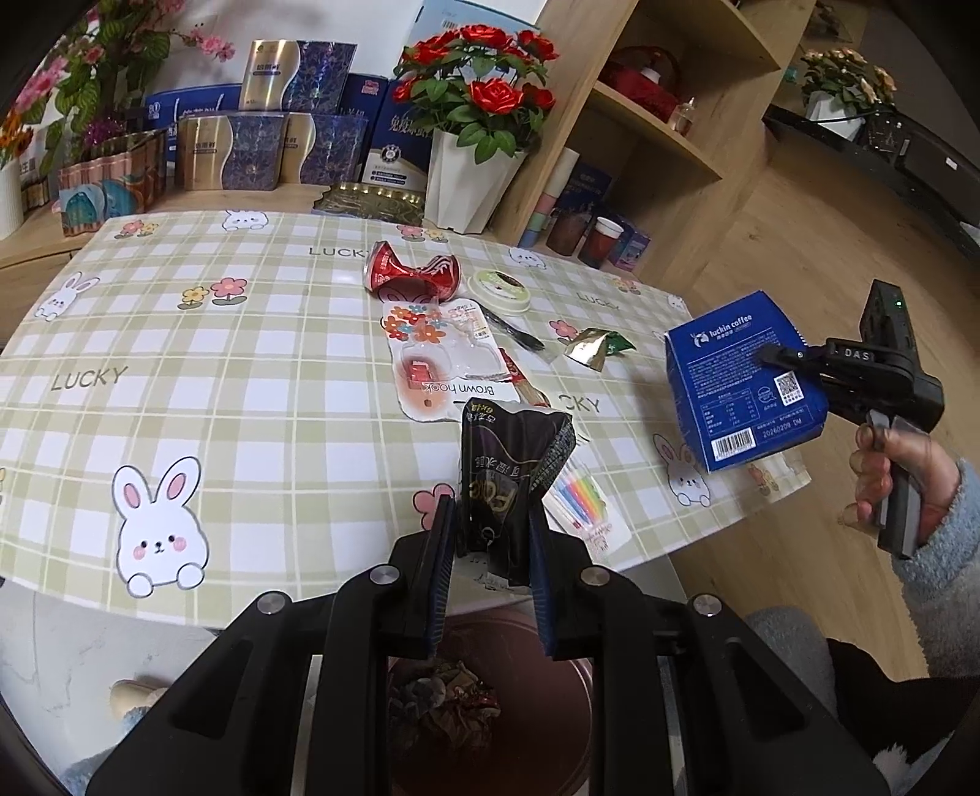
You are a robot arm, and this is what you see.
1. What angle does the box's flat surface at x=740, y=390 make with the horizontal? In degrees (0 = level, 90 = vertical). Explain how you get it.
Normal (right, down, forward): x=-0.65, y=-0.39, z=-0.65
Up: x=0.35, y=-0.67, z=-0.66
Result: 63 deg
